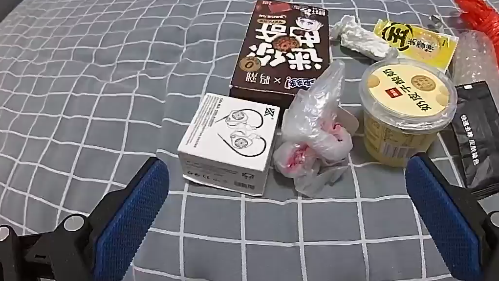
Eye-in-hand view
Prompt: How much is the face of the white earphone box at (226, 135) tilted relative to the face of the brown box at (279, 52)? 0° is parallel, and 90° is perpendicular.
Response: 8°

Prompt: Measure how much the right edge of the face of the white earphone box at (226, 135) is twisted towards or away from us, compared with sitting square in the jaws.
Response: 5° away

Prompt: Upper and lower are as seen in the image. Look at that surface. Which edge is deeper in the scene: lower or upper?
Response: Upper

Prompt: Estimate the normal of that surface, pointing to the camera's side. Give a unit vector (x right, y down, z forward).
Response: [0.02, -0.63, -0.78]

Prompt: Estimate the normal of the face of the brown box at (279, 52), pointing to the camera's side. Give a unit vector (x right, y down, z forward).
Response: [0.01, -0.52, -0.85]

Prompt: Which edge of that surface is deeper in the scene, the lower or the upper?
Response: Upper

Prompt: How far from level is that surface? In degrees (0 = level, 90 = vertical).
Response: 8°

